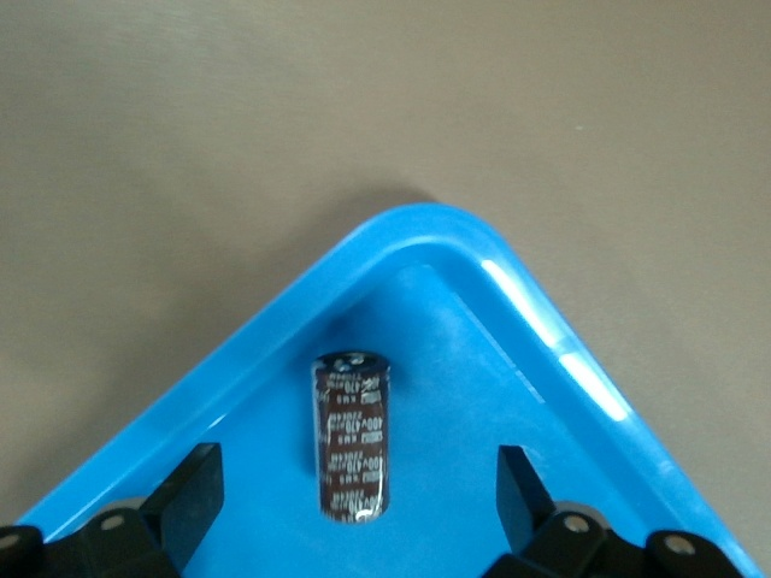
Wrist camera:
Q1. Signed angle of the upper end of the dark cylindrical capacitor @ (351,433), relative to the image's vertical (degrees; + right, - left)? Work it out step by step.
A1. Ends: upper (349,351); lower (354,523)
Result: -2

